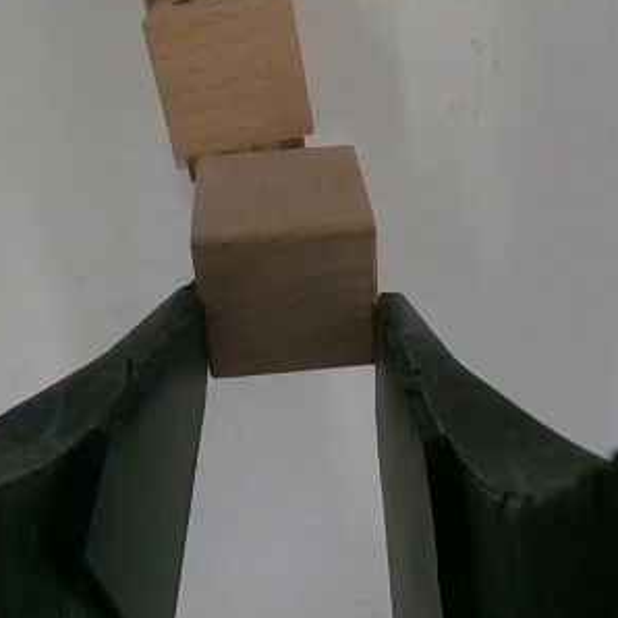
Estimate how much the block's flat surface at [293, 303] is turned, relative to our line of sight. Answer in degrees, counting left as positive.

-4

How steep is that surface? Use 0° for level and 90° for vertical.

3 degrees

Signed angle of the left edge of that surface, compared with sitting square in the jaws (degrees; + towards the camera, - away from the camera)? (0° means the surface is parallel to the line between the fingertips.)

6

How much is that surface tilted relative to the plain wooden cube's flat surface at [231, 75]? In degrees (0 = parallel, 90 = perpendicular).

3 degrees

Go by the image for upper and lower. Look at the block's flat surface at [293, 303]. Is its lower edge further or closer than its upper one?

further

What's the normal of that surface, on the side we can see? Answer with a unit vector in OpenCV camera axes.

(0.08, 0.54, -0.84)

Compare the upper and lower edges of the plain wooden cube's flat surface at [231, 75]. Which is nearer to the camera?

the upper edge

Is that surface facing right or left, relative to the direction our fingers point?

right

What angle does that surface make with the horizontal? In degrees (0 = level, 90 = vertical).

1 degree

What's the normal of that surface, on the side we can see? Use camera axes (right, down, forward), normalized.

(0.11, 0.50, -0.86)

